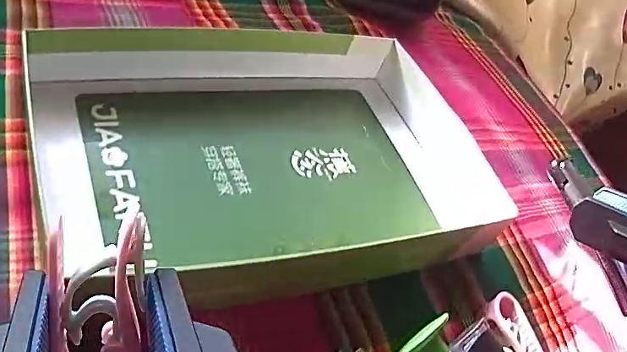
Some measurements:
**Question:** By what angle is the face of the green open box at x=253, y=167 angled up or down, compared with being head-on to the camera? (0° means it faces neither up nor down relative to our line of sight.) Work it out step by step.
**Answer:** Normal (right, down, forward): (0.39, -0.65, -0.66)
Result: up by 44 degrees

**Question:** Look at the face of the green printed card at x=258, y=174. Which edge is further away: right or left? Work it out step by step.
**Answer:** Normal (right, down, forward): (0.39, -0.65, -0.65)
Result: right

